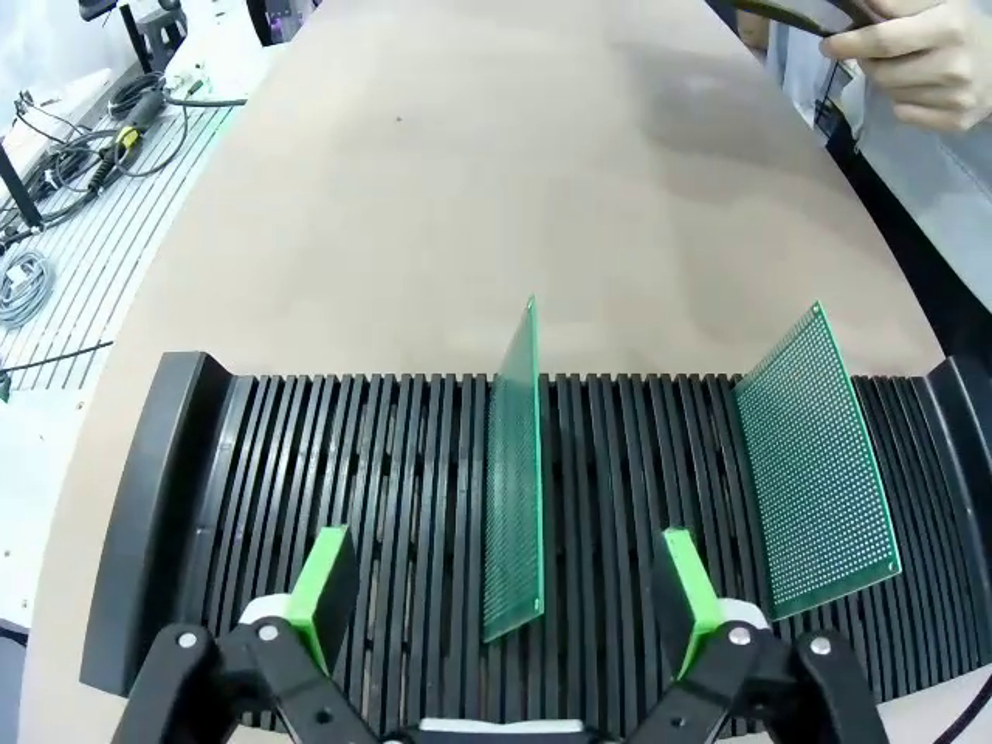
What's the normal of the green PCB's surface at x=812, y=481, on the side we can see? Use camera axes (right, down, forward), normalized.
(-0.98, -0.13, -0.15)
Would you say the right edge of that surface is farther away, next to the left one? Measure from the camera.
No.
